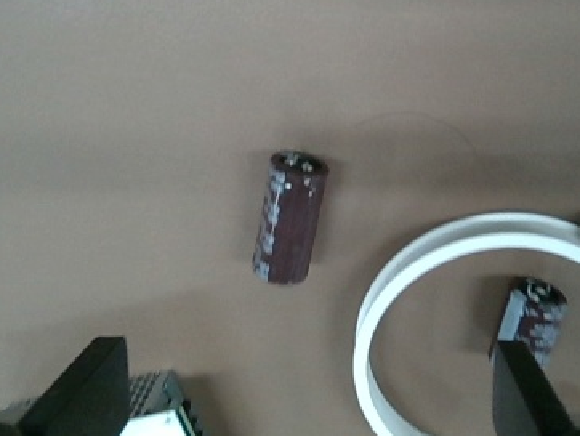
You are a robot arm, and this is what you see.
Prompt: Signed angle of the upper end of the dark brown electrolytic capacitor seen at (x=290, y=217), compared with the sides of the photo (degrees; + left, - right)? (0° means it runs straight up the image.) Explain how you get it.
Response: Ends: upper (x=304, y=152); lower (x=277, y=283)
Result: -12

